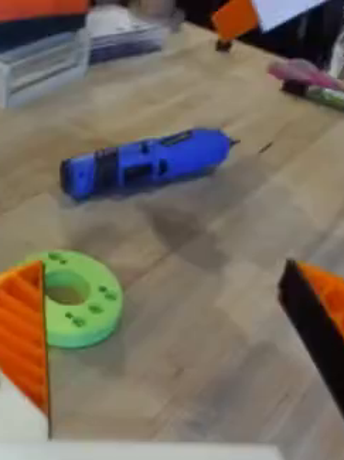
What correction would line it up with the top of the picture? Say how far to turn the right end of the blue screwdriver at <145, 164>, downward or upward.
turn it 12° downward
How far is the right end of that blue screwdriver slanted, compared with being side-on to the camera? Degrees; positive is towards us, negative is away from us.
-36
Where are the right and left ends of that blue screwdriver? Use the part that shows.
<235, 144> and <60, 182>
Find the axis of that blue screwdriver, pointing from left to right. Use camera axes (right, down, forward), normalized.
x=0.78, y=-0.22, z=0.58
